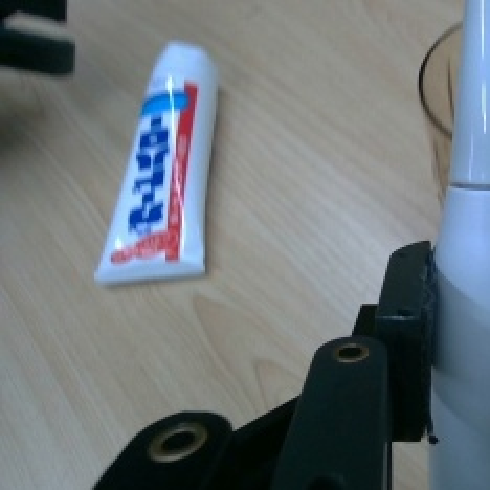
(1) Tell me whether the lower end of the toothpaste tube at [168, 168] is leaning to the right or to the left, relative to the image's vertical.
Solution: left
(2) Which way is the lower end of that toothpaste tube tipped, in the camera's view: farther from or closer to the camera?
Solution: closer
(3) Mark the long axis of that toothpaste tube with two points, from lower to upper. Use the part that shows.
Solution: [147, 288] and [190, 44]
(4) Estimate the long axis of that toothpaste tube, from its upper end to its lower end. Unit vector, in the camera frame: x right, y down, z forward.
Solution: (-0.10, 0.95, -0.30)
